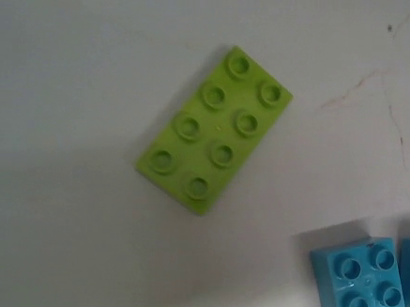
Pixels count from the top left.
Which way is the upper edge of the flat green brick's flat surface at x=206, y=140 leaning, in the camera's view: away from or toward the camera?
Away from the camera.

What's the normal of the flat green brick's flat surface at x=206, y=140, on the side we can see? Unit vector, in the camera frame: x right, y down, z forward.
[0.10, -0.16, -0.98]

